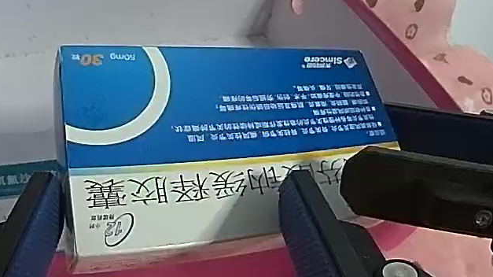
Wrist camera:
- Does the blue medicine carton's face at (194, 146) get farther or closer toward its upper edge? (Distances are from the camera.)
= Farther
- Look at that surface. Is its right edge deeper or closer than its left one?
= Deeper
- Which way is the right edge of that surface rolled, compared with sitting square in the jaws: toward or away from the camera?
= Away from the camera
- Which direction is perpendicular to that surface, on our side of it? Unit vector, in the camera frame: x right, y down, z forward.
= x=0.36, y=-0.44, z=-0.82
